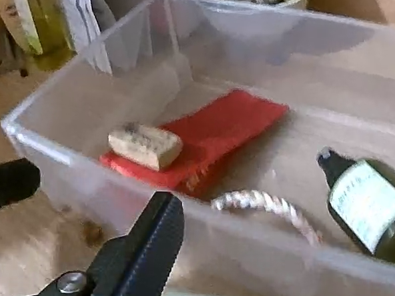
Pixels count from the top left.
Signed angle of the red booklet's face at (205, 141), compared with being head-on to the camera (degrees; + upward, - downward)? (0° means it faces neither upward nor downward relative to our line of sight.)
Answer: 57
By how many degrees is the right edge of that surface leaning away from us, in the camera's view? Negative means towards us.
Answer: -5
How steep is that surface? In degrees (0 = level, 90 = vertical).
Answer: 14 deg.
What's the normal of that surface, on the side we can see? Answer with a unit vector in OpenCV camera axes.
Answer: x=-0.06, y=-0.83, z=-0.56
